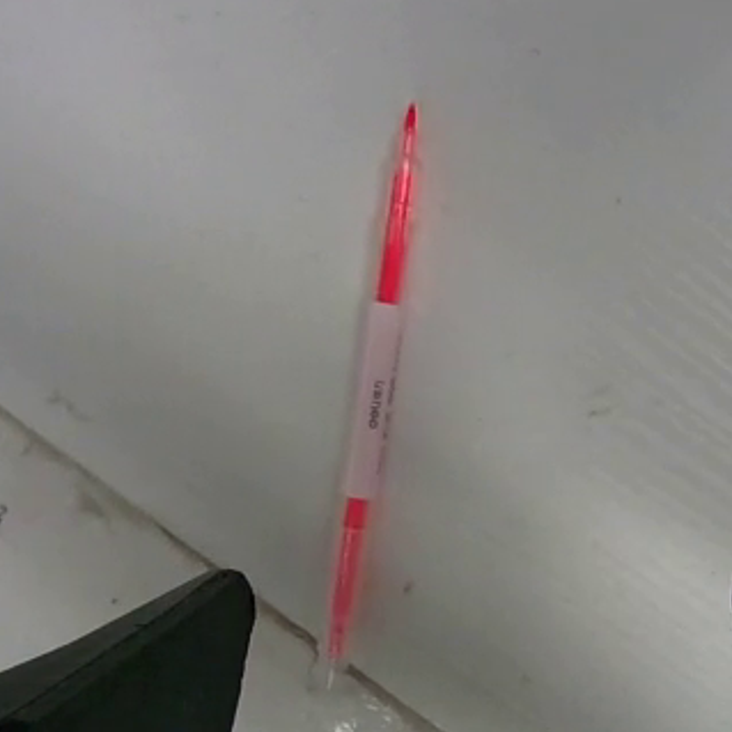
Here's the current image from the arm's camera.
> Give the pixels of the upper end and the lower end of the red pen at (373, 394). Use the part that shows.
(416, 104) and (333, 676)
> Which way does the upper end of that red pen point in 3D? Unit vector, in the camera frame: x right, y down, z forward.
x=0.15, y=-0.98, z=-0.13
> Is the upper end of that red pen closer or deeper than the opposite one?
closer
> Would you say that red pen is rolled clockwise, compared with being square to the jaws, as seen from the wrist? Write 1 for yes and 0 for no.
1
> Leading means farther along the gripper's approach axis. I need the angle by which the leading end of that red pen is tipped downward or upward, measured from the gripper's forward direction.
up by 52°
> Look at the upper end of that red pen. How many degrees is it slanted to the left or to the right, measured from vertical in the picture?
right by 8°
